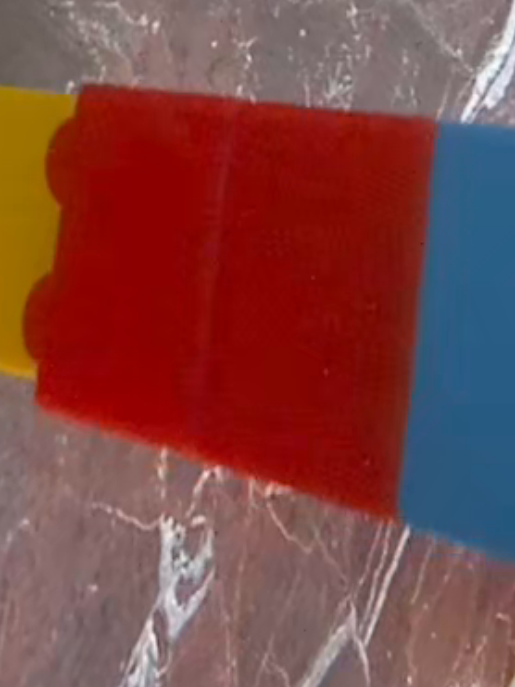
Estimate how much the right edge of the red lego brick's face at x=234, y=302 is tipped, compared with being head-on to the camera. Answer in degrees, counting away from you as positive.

-33

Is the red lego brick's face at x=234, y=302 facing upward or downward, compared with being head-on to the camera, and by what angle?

4 degrees upward

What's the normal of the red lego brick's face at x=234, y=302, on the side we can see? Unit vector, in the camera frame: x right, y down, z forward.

x=-0.53, y=-0.04, z=-0.85

